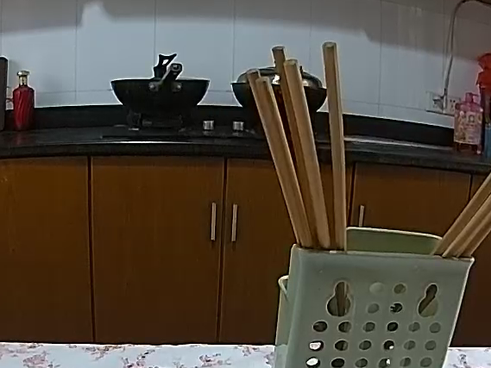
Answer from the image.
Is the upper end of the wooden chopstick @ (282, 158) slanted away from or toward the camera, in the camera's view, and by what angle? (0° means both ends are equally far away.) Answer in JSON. {"direction": "toward", "degrees": 28}
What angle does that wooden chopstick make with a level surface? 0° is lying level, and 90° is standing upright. 61°
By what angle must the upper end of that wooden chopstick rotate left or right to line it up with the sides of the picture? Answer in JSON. {"turn": "right", "degrees": 16}
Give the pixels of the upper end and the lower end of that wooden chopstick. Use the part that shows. (255, 69) and (306, 249)
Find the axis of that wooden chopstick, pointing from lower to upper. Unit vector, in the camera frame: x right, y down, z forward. [-0.27, -0.84, -0.47]
